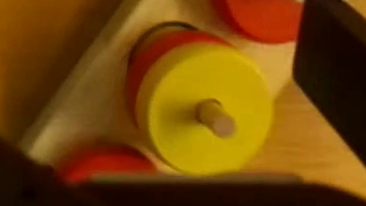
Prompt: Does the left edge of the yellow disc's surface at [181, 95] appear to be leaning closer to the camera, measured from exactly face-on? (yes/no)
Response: yes

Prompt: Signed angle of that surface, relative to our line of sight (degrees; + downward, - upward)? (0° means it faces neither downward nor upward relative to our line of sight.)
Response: 20

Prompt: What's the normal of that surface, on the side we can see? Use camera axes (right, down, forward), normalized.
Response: [0.35, 0.34, -0.87]

